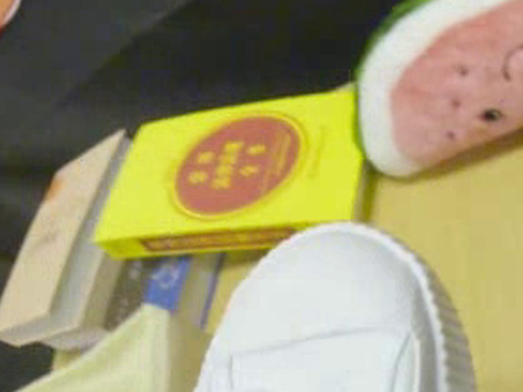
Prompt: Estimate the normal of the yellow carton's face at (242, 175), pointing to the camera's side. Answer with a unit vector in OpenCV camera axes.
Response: x=-0.43, y=-0.58, z=-0.70

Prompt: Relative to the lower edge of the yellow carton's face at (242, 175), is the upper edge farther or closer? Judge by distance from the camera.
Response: Farther

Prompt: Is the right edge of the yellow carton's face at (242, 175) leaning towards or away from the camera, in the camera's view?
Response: Towards

